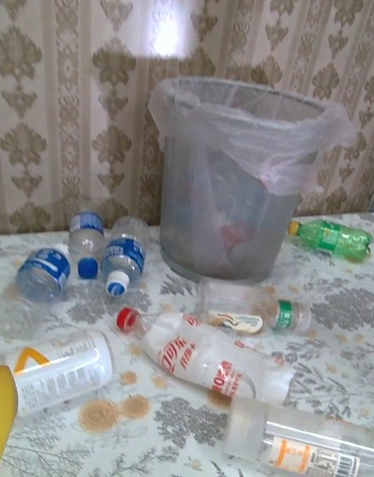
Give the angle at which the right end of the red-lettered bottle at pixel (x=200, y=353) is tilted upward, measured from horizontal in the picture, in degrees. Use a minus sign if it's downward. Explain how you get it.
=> Ends: right (x=287, y=392); left (x=118, y=315)
Result: -24
